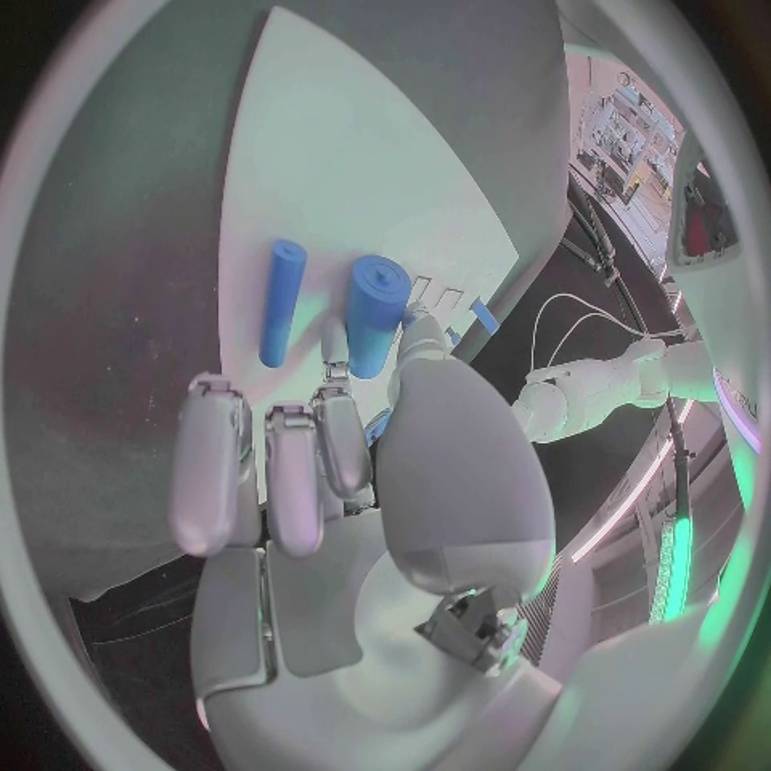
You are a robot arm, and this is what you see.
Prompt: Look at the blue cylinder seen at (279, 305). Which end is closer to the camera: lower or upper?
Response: Upper

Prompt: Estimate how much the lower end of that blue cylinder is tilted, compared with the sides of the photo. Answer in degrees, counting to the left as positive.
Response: 11

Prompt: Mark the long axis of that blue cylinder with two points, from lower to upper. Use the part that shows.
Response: (269, 367) and (293, 243)

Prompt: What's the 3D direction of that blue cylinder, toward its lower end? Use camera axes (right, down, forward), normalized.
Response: x=-0.48, y=0.63, z=0.61

